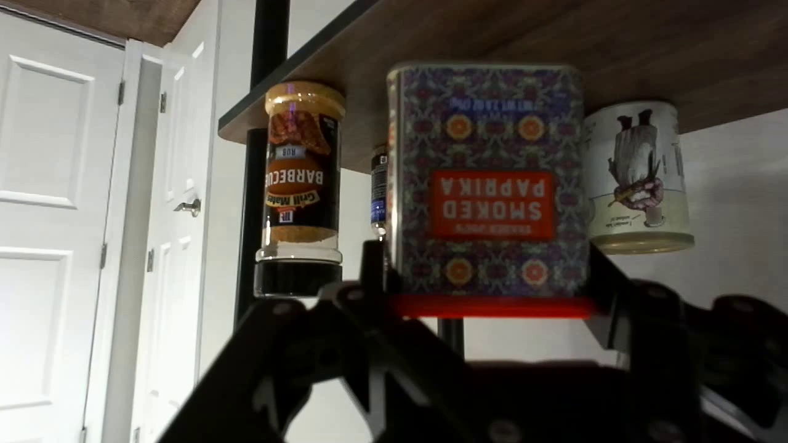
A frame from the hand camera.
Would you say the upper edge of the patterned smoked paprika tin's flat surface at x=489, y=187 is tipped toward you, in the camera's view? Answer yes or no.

No.

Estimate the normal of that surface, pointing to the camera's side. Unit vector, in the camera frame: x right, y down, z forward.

(0.01, -0.10, -0.99)

